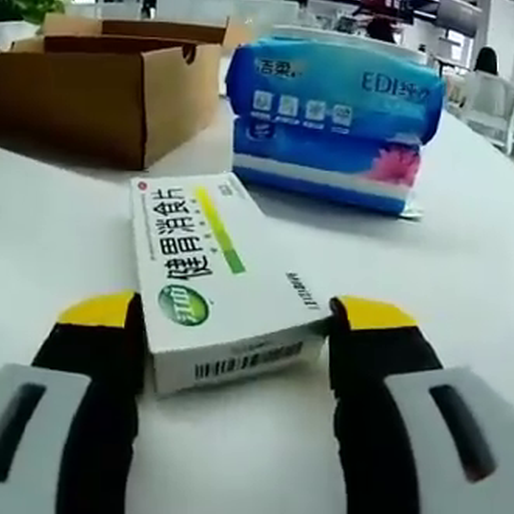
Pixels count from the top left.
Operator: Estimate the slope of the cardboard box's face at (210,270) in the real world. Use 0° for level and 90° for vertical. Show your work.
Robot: Normal (right, down, forward): (0.14, -0.71, -0.69)
Up: (0.14, -0.76, -0.64)
Result: 4°
